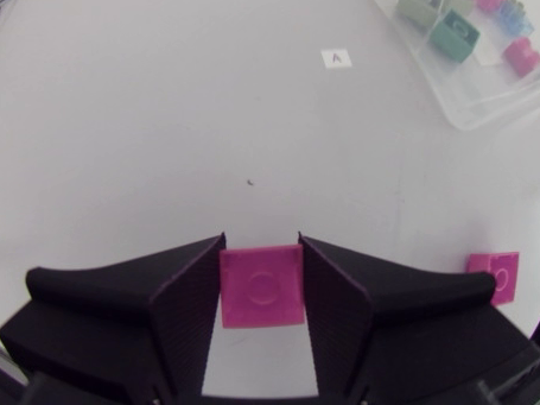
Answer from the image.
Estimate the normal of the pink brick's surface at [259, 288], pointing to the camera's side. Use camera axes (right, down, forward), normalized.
x=0.01, y=-0.09, z=-1.00
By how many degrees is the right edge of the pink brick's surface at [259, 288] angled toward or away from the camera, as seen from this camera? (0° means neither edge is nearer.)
2 deg toward the camera.
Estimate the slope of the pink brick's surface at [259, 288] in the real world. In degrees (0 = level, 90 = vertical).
4 deg.
